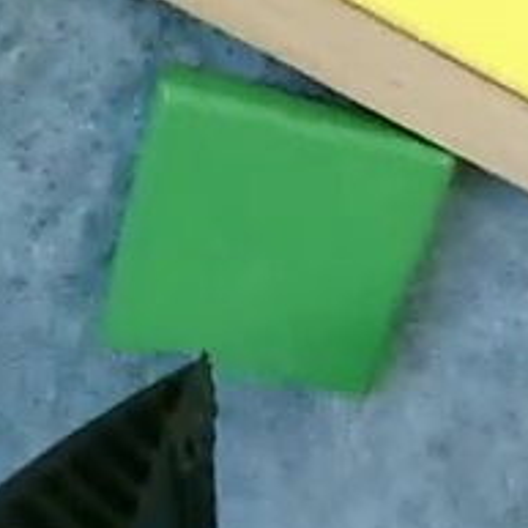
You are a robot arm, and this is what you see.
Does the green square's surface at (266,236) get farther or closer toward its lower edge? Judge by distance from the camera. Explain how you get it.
Normal (right, down, forward): (0.01, 0.43, -0.90)
Result: farther

